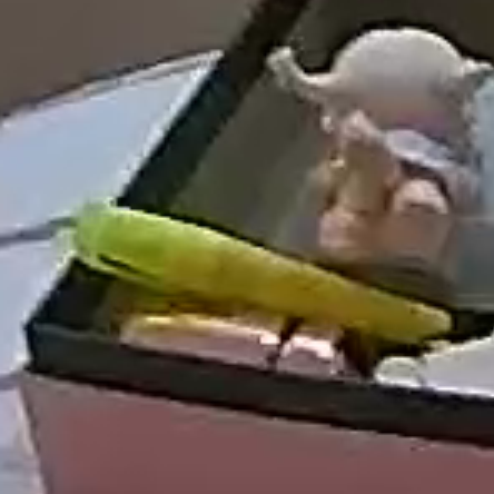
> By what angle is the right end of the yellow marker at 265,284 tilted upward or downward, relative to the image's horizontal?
16 deg downward.
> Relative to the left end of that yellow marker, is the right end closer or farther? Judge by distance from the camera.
Farther.
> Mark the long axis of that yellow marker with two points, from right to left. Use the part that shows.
460,335 and 71,226
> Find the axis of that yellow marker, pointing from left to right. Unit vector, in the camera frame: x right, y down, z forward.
[0.87, 0.25, 0.42]
